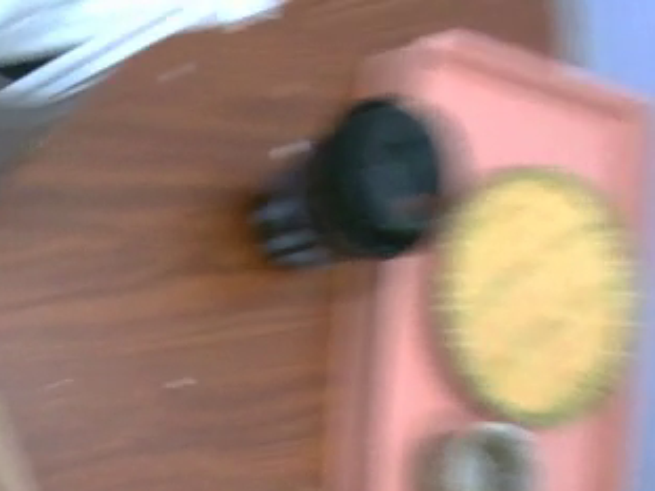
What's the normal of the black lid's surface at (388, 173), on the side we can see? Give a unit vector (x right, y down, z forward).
x=0.59, y=-0.22, z=-0.78
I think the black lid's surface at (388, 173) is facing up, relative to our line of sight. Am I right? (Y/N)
Y
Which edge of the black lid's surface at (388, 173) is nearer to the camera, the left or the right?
left
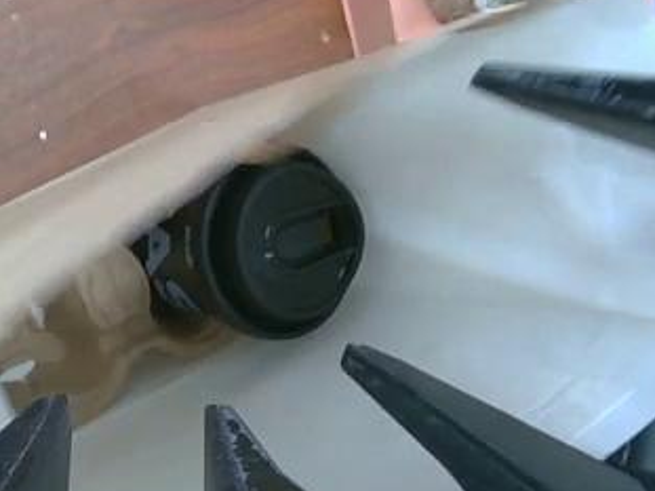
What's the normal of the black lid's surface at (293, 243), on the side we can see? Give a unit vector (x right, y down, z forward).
x=0.60, y=-0.04, z=-0.80
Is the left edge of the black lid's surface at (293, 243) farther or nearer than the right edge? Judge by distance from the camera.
nearer
